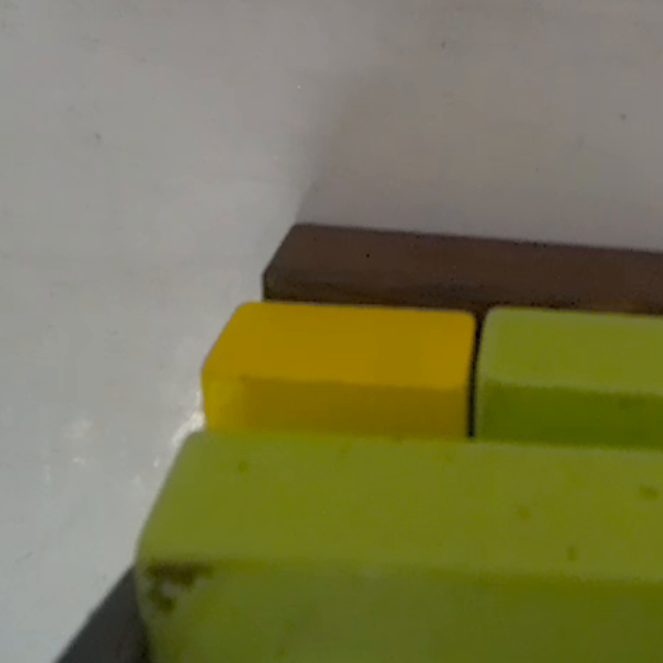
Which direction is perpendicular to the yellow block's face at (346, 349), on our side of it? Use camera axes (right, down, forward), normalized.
[-0.13, -0.78, -0.61]
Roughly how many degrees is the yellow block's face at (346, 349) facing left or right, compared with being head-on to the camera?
11° left.
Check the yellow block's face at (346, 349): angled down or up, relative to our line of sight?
Up.
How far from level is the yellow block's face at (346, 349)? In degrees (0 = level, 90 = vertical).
81°.
